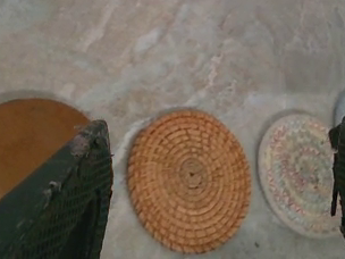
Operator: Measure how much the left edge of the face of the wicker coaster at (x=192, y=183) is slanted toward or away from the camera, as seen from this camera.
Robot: 26 deg toward
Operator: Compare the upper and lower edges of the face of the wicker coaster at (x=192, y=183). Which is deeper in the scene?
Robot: upper
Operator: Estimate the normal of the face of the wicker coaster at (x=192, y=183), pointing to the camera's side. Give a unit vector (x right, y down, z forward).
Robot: [0.39, -0.26, -0.88]
